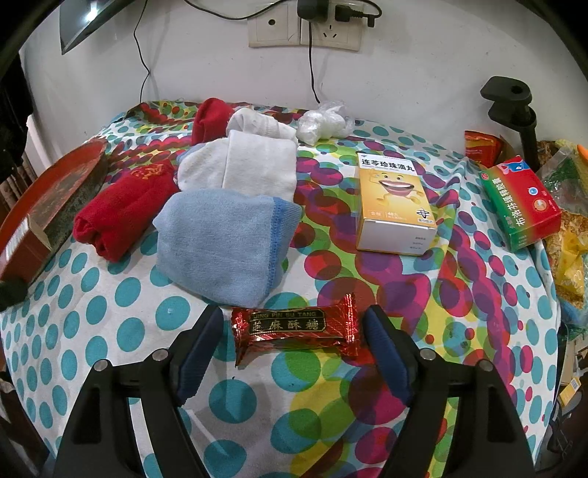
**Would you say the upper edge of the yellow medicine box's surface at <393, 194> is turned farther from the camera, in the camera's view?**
Yes

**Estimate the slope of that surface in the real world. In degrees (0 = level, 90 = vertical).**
4 degrees

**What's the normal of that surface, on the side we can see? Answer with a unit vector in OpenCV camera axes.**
[-0.06, -0.64, -0.77]

